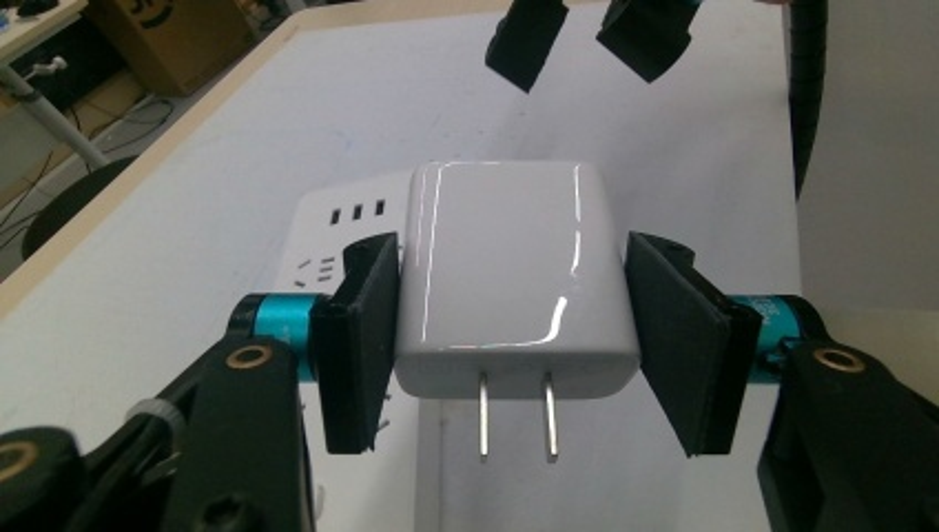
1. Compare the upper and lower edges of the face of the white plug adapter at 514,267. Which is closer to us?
Lower
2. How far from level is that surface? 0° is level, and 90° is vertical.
15°
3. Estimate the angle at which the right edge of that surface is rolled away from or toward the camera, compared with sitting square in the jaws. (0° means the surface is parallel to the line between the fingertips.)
0°
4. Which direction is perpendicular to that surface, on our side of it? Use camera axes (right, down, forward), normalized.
(0.00, -0.57, -0.82)
